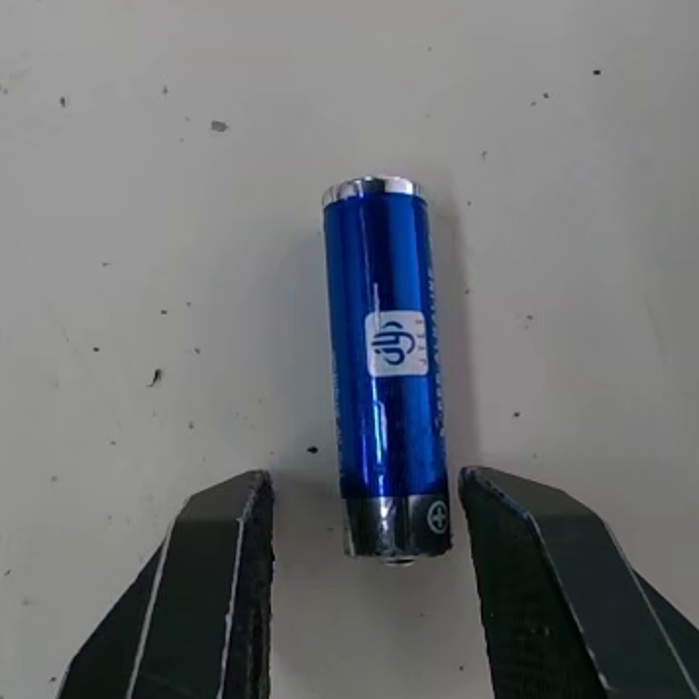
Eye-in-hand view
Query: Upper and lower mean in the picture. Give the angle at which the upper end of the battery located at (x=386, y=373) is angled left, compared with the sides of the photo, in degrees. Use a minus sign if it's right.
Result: 5
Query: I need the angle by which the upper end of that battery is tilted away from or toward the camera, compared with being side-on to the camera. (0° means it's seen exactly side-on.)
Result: away by 6°
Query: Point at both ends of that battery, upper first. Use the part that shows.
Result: (x=369, y=176) and (x=403, y=562)
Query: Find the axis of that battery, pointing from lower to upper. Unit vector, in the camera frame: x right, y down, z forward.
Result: (-0.09, -0.99, 0.14)
